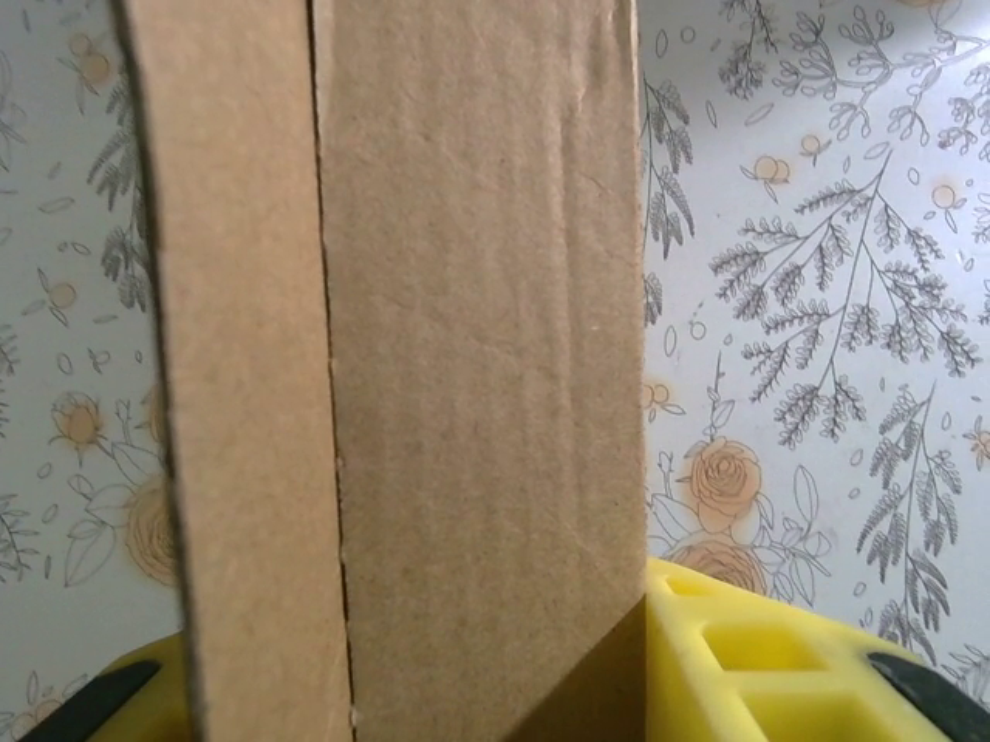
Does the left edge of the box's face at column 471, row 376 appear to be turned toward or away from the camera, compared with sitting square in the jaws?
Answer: toward the camera
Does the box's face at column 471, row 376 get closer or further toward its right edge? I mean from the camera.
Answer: further
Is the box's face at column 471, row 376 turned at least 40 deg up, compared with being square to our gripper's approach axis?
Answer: no
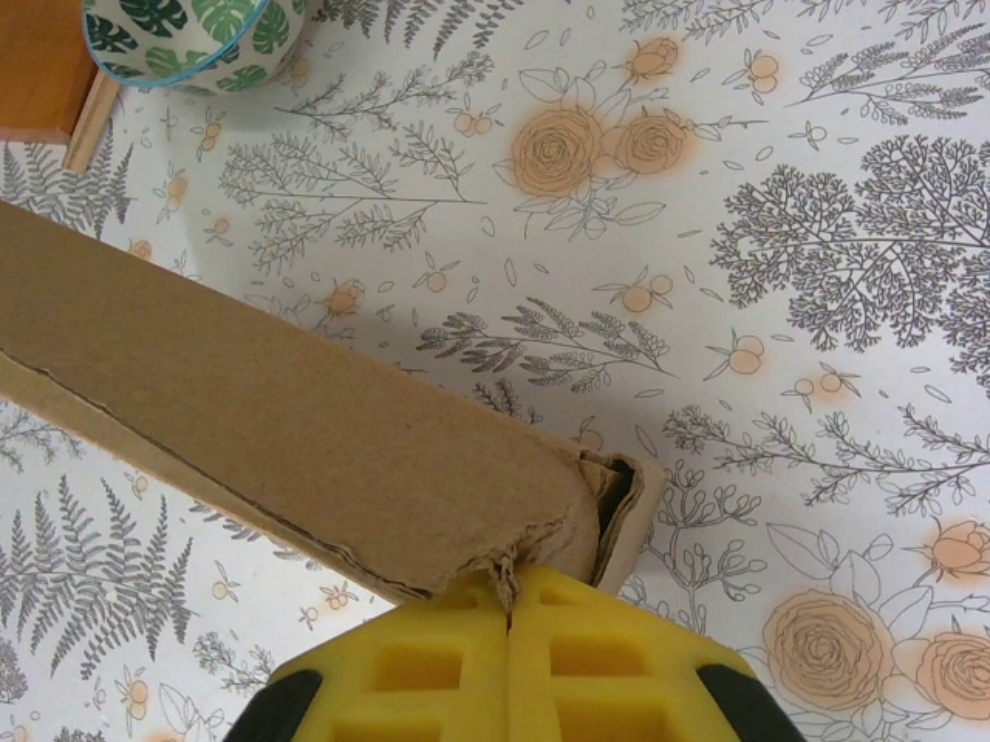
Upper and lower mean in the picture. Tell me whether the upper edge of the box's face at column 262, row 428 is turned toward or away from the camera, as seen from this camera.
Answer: away from the camera
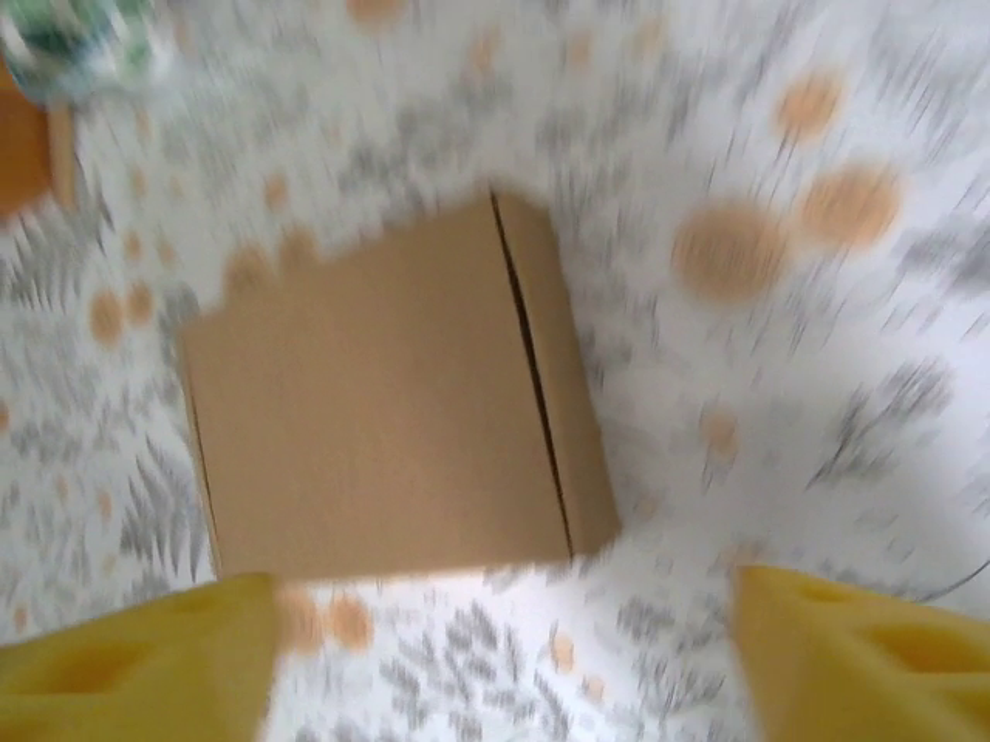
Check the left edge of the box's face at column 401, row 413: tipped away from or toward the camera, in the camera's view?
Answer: away from the camera
